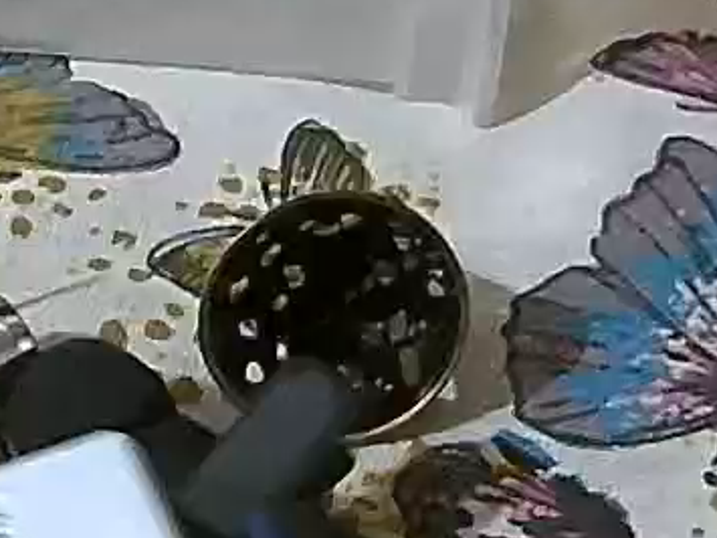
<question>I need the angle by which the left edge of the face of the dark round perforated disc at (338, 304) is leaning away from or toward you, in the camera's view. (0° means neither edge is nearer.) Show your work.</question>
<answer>Normal (right, down, forward): x=0.15, y=0.28, z=-0.95
Result: Toward me by 8°.</answer>
